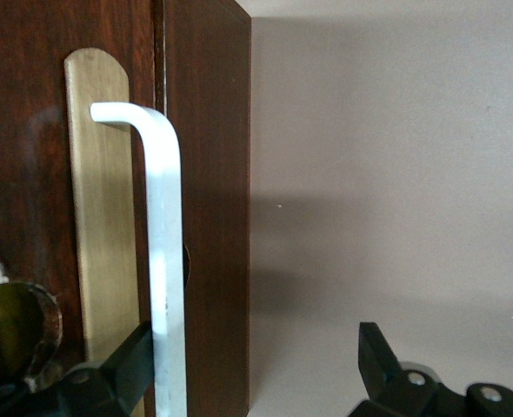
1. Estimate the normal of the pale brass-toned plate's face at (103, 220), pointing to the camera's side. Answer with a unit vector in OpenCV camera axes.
(0.89, 0.06, -0.45)
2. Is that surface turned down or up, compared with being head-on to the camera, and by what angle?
Down by 6°.
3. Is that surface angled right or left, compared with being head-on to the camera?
Right.
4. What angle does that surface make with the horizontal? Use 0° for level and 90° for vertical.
87°.
